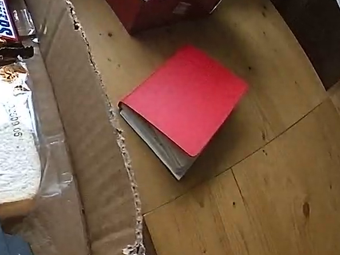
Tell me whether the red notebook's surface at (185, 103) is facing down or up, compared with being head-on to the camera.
up

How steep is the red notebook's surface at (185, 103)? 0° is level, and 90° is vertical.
16 degrees

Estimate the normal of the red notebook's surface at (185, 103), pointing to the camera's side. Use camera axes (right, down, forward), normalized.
x=0.25, y=-0.60, z=-0.76

